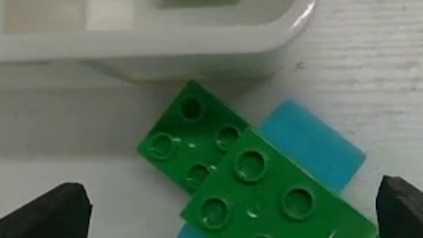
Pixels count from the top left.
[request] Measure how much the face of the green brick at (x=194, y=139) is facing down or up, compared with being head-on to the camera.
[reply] Up by 6 degrees
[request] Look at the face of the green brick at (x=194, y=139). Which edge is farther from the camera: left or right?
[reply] The left edge
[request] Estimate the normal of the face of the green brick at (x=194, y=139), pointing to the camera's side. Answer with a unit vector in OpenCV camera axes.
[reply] x=-0.31, y=-0.14, z=-0.94
